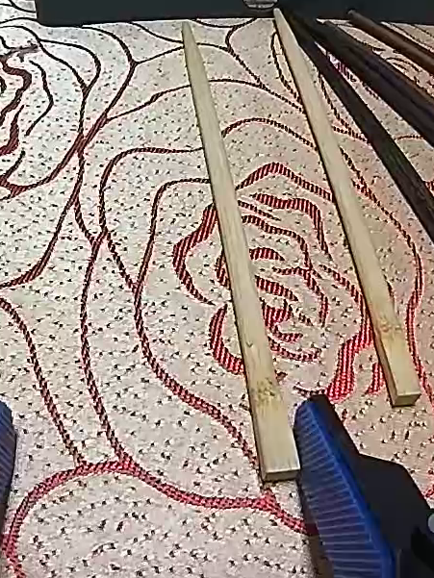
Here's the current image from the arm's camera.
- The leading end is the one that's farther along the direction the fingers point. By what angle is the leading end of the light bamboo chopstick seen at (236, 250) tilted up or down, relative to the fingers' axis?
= up by 33°
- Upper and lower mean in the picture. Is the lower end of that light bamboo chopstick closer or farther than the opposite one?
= closer
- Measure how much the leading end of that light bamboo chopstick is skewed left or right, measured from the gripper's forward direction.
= left by 3°
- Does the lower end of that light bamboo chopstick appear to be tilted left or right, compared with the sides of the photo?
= right
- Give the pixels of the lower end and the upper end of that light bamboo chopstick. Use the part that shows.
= (279, 481) and (183, 21)
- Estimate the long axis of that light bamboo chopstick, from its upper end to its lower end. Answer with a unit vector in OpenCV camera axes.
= [0.13, 0.77, -0.63]
